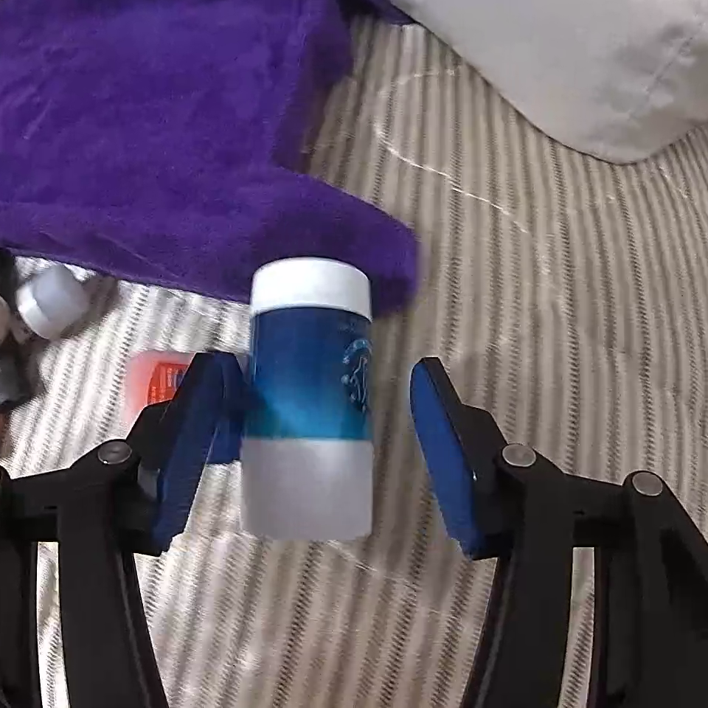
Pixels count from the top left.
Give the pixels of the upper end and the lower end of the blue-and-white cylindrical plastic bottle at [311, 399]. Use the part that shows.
[317, 258] and [305, 539]
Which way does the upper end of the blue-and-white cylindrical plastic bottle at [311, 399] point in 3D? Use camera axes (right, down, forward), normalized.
[0.02, -0.99, 0.16]
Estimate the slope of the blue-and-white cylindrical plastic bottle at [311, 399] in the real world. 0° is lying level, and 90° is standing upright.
7°
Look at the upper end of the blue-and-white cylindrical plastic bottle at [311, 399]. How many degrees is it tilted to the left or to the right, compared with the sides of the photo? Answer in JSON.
{"direction": "right", "degrees": 2}
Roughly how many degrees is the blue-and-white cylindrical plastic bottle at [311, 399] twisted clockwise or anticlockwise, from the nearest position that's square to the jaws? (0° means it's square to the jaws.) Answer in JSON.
{"direction": "clockwise", "degrees": 3}
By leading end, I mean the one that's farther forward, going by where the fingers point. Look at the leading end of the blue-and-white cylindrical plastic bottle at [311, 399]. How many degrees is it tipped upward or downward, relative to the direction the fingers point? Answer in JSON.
{"direction": "up", "degrees": 53}
